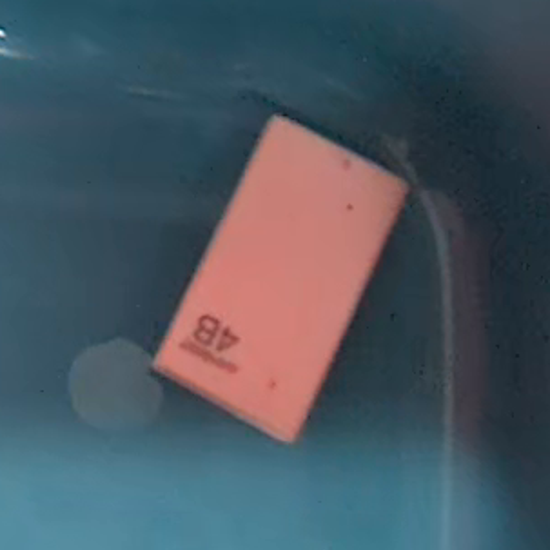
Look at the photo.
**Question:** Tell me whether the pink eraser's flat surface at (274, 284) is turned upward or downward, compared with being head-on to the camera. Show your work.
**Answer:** Normal (right, down, forward): (0.17, -0.21, -0.96)
Result: upward

